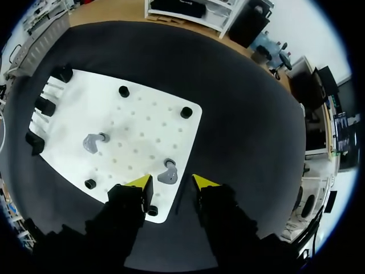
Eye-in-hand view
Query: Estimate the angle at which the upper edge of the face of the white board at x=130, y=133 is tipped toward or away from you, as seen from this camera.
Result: Away by 9°.
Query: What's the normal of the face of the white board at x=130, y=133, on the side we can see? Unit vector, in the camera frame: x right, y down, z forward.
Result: x=0.22, y=-0.13, z=-0.97
